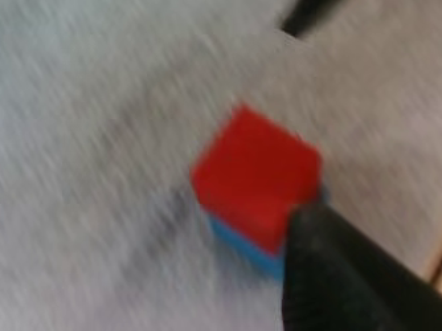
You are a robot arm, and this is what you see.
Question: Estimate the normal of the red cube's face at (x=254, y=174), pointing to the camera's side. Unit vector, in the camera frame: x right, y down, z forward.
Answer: (-0.11, -0.31, -0.95)

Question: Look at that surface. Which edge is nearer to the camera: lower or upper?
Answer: the lower edge

